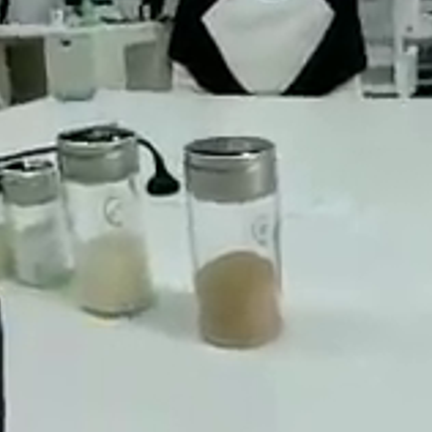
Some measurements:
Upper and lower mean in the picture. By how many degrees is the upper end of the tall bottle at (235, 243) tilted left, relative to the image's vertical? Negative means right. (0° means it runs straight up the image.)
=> 3
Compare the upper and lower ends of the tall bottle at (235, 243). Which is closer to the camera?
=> Upper.
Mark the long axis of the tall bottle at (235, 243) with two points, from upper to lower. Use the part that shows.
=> (232, 138) and (241, 348)
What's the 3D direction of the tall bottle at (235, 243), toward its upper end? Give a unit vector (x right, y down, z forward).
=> (-0.04, -0.92, -0.38)
